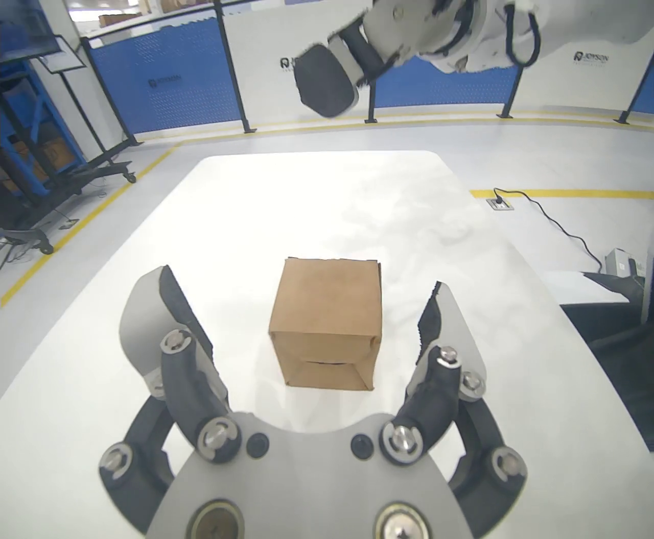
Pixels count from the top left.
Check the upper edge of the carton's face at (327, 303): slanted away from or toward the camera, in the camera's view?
Away from the camera
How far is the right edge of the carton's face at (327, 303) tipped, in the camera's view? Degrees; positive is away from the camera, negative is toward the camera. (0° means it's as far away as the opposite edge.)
-2
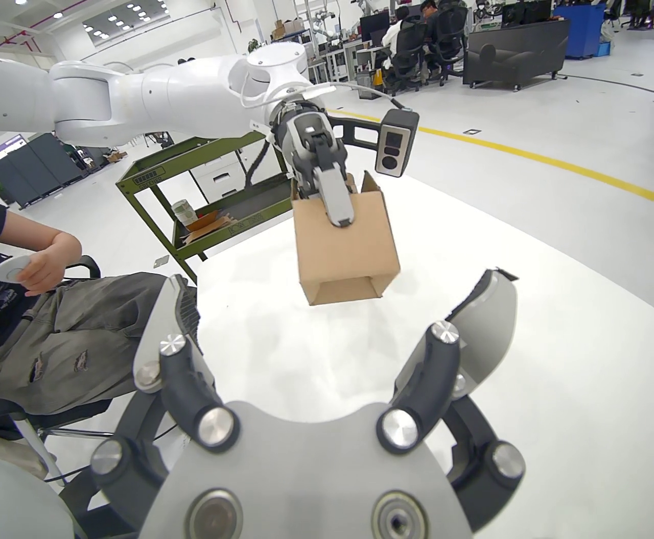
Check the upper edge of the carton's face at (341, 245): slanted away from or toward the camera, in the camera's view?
Away from the camera
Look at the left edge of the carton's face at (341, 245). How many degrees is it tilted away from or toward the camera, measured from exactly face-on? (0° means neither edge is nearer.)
3° toward the camera
